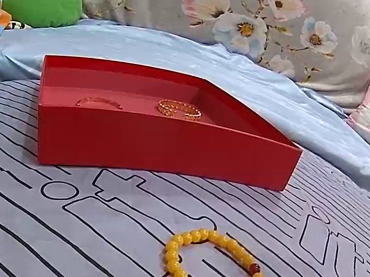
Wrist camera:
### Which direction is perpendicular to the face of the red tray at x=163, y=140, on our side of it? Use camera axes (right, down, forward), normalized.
x=0.33, y=0.46, z=-0.83

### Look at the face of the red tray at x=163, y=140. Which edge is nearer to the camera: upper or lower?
The upper edge.

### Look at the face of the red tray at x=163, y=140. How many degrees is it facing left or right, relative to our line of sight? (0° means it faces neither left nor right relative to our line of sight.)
18 deg right.

